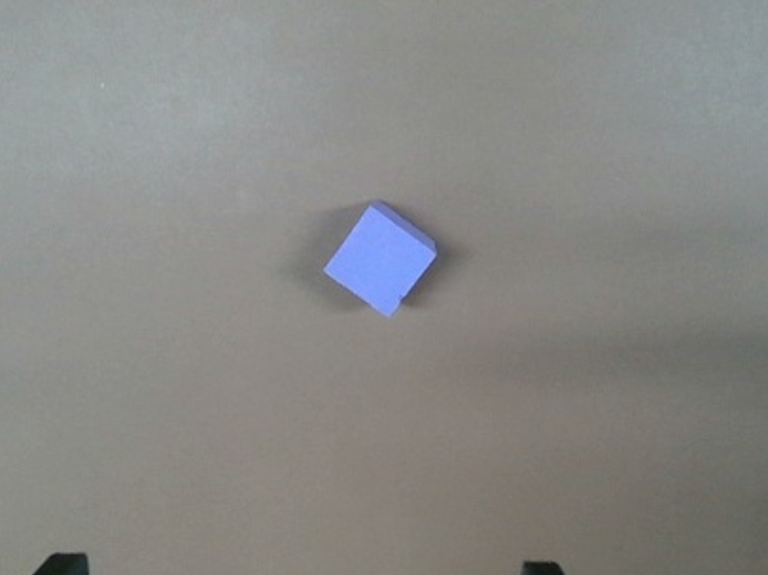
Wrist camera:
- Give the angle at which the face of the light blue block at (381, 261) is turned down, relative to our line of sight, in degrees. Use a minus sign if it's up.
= 9
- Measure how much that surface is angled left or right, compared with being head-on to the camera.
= Left by 2 degrees
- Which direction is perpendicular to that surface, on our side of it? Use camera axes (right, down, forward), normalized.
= [-0.03, 0.18, -0.98]
